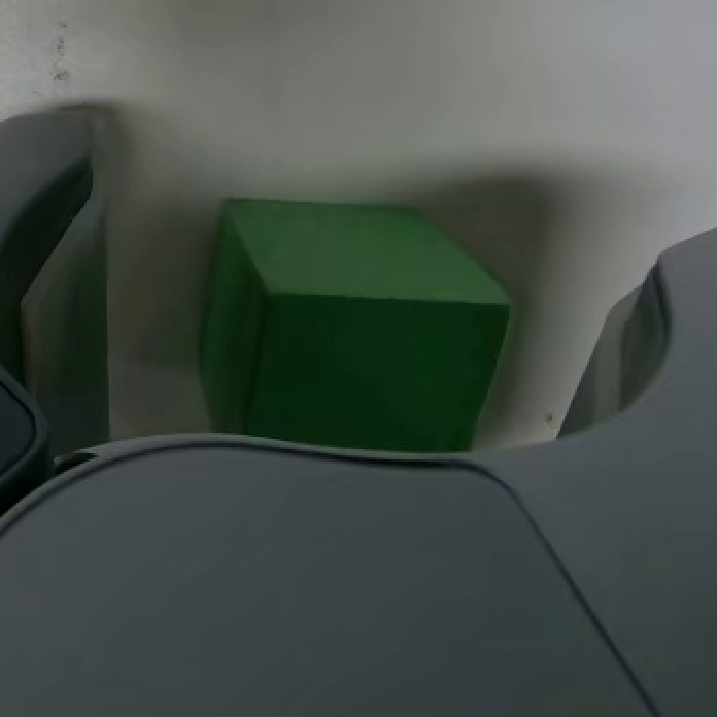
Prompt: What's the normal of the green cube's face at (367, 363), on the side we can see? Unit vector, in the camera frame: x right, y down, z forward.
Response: x=0.31, y=0.45, z=-0.84

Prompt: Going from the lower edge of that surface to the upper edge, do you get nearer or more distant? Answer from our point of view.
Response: nearer

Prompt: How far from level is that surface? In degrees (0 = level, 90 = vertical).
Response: 5°

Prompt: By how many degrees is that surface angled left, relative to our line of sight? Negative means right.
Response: -21

